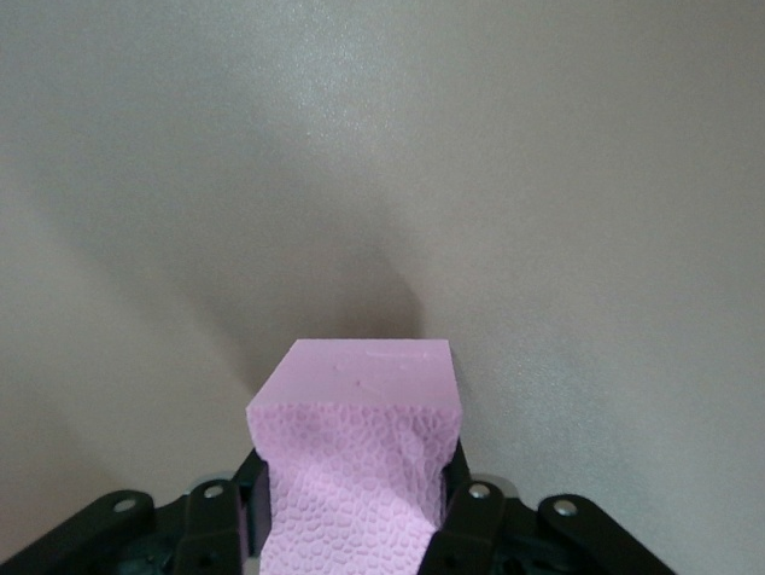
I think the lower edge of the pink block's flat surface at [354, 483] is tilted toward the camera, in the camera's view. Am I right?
nope

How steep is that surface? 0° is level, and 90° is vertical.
3 deg

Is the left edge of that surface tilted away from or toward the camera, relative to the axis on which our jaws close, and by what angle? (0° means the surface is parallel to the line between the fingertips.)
3 deg away from the camera

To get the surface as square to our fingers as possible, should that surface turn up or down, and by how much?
turn it 7 deg up

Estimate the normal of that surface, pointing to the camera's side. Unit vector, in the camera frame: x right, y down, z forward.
(-0.06, 0.20, -0.98)

